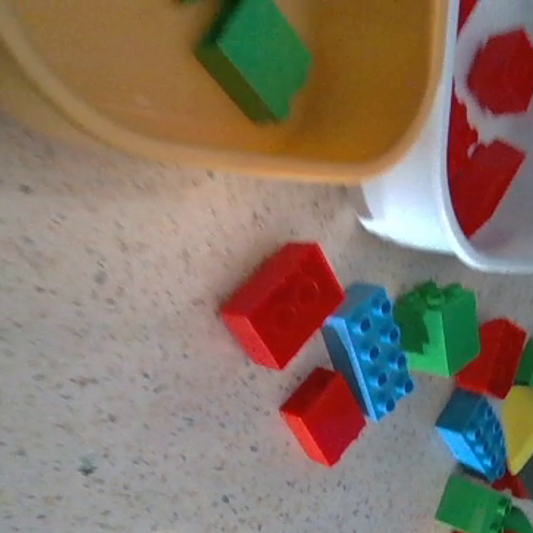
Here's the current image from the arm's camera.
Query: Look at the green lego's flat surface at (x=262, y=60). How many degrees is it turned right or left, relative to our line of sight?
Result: 40 degrees right.
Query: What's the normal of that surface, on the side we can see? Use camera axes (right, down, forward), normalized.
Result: x=0.64, y=0.10, z=-0.76
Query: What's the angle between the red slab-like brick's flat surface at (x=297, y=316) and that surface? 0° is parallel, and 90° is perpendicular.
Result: 8 degrees.
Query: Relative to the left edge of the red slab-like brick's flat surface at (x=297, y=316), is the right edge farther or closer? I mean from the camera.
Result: Farther.
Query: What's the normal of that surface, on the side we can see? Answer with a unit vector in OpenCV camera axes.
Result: x=0.59, y=-0.03, z=-0.80
